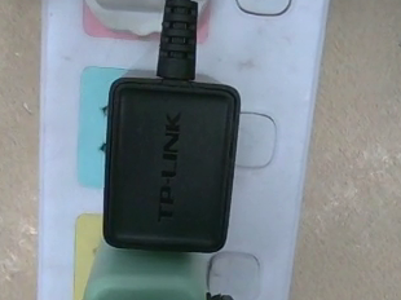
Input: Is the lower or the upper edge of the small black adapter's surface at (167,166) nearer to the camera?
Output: The upper edge.
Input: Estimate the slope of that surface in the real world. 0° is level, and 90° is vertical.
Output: 2 degrees.
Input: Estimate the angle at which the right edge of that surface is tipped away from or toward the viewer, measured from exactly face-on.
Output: 0 degrees.
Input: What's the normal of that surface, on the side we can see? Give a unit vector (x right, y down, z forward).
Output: (0.06, 0.13, -0.99)
